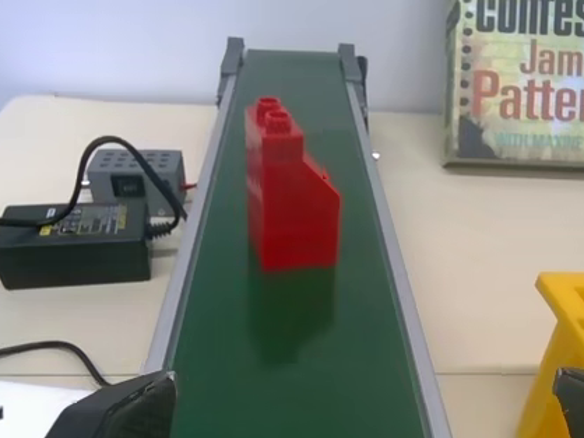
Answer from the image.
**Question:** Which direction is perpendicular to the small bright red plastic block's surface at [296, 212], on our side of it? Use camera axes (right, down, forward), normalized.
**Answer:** (0.19, 0.44, -0.88)

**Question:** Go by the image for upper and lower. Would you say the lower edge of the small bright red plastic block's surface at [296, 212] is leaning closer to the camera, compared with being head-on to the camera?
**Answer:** no

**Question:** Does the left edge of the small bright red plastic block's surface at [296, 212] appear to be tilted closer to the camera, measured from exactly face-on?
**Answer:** yes

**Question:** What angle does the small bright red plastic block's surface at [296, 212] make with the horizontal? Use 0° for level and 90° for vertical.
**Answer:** 88°

